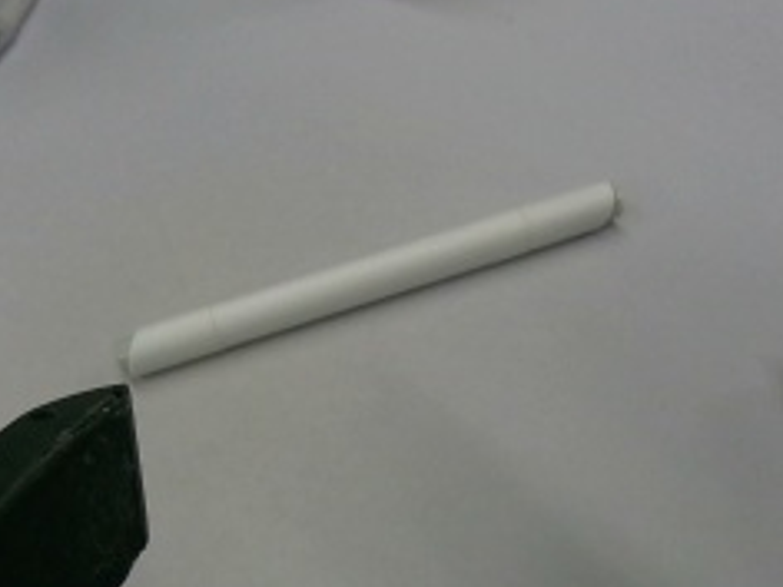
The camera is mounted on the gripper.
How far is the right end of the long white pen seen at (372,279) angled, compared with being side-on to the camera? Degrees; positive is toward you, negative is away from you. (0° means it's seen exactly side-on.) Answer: -2
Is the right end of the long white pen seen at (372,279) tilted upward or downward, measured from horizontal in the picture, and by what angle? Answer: 18 deg upward
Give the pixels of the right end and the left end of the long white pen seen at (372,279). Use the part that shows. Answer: (617,201) and (122,358)
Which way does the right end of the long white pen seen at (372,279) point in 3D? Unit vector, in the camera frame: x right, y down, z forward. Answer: (0.95, -0.30, 0.05)
